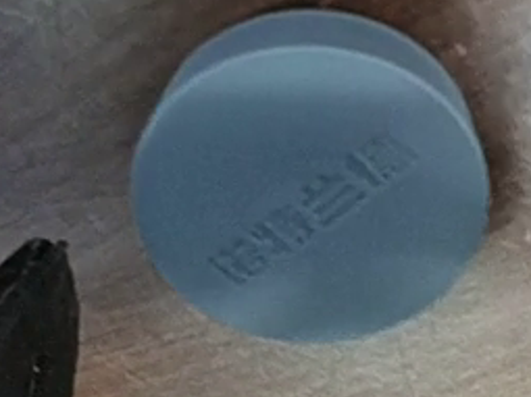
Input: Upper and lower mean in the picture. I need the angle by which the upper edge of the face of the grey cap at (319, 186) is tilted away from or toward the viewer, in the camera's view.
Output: Toward by 30°.
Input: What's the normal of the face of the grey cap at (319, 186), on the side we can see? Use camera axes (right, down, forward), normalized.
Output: [-0.12, 0.51, -0.85]
